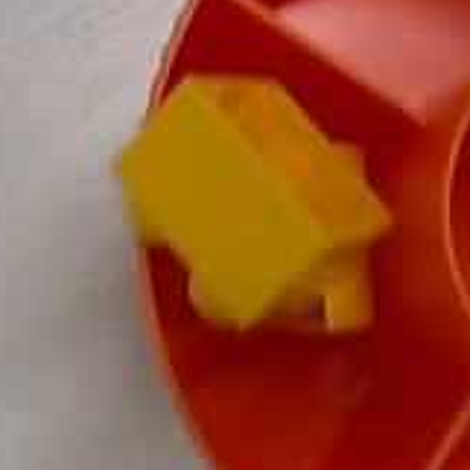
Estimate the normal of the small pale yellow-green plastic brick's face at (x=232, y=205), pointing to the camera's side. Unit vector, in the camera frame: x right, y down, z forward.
(-0.38, 0.10, -0.92)
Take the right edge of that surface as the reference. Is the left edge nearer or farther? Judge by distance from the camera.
Farther.
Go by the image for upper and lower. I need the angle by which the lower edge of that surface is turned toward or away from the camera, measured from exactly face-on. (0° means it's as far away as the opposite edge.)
5° away from the camera.
